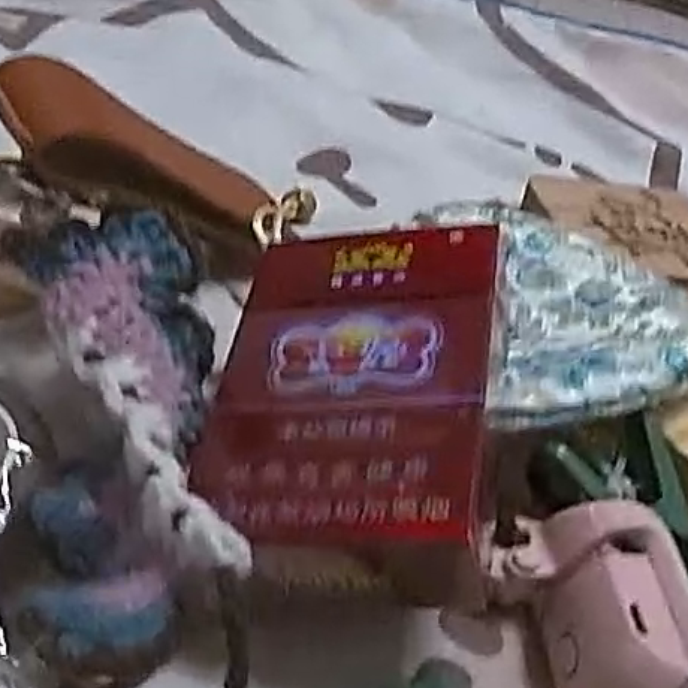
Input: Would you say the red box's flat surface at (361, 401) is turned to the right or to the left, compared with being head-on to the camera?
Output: to the left
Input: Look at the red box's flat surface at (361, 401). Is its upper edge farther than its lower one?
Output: yes
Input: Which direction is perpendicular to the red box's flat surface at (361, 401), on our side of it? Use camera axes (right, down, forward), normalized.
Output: (-0.25, -0.71, -0.66)
